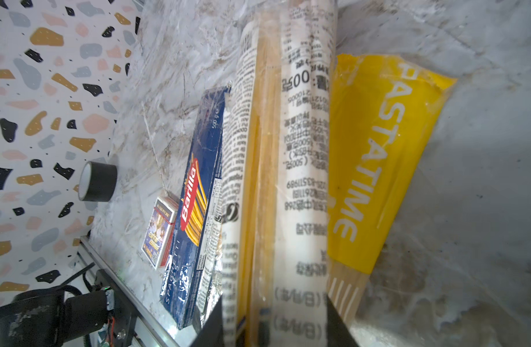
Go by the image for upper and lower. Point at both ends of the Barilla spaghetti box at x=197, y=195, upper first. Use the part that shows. x=215, y=83 and x=176, y=329
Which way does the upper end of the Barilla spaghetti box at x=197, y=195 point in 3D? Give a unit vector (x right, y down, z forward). (0.13, -0.99, 0.11)
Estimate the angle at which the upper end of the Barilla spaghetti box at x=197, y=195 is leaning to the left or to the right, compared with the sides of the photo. 9 deg to the right
